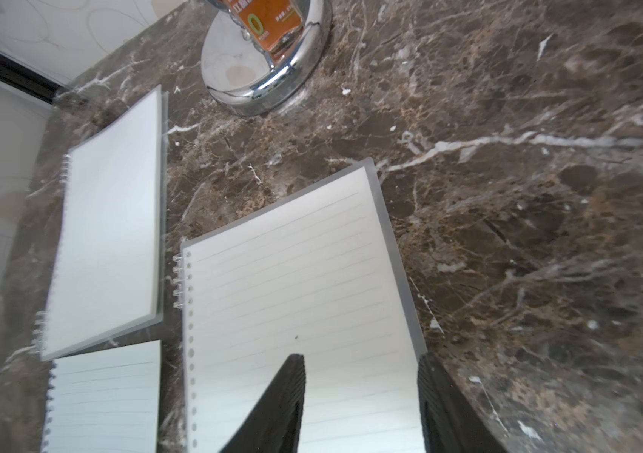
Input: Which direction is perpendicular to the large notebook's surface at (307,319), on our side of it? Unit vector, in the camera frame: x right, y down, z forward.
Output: x=-0.49, y=-0.23, z=-0.84
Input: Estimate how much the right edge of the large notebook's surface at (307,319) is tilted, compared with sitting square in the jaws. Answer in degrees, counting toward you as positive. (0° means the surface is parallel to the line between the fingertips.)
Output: 21
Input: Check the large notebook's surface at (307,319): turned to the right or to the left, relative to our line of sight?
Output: Left
